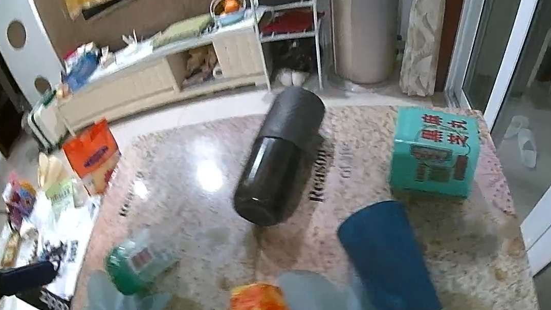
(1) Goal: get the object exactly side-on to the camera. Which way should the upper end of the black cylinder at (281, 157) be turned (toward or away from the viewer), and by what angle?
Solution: Turn it toward the viewer by 29 degrees
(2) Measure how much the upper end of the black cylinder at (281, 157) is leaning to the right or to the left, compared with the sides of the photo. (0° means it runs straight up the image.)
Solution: Right by 18 degrees
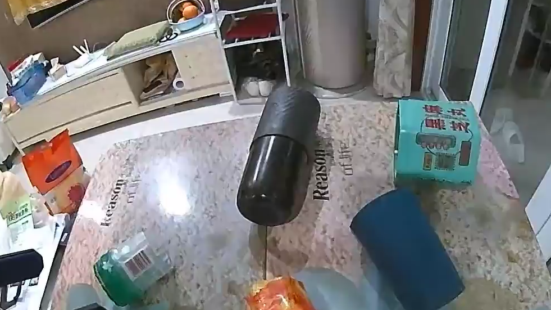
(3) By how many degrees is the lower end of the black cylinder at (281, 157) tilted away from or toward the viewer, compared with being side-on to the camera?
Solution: Toward by 34 degrees
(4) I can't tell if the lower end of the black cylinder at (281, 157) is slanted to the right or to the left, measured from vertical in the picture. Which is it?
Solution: Left
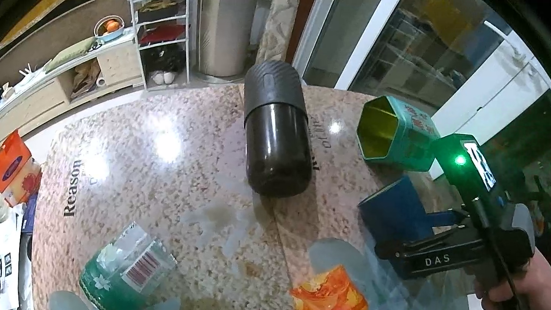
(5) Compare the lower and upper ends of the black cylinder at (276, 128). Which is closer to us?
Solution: Lower
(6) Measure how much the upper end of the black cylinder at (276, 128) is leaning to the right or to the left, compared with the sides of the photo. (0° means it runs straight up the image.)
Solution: Left by 5 degrees
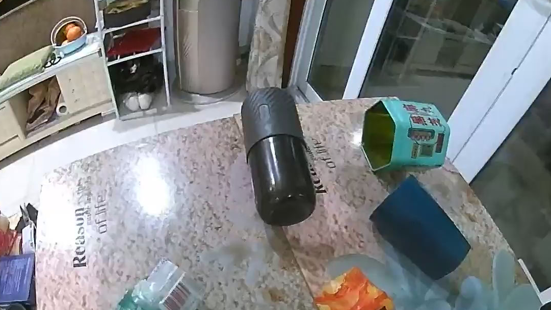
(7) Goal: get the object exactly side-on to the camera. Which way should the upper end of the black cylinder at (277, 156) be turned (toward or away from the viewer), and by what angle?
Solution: Turn it toward the viewer by 36 degrees
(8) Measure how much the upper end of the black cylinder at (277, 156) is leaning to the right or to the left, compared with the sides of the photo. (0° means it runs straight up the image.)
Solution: Left by 7 degrees
